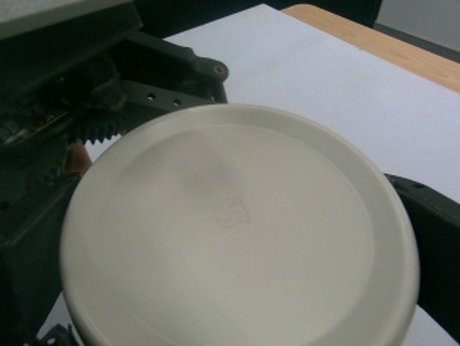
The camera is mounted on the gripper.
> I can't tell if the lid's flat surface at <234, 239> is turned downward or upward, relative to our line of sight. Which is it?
up
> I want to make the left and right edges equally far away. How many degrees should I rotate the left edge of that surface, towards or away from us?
turn it 7 degrees away from us
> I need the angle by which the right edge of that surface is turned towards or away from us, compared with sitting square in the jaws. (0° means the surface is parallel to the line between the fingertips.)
0 degrees
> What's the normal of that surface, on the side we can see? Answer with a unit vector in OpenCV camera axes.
x=0.10, y=-0.59, z=-0.80
